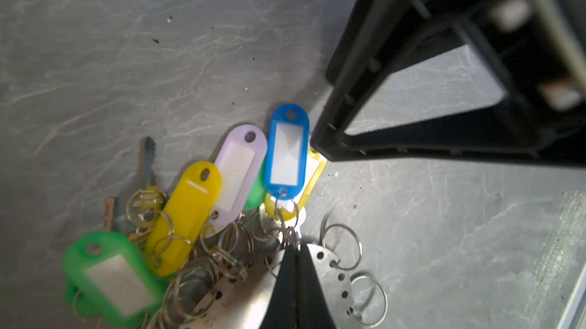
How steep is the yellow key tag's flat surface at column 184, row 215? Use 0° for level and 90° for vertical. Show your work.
Normal (right, down, forward): x=-0.03, y=-0.20, z=-0.98
Up: x=0.19, y=0.06, z=-0.98
Result: 20°
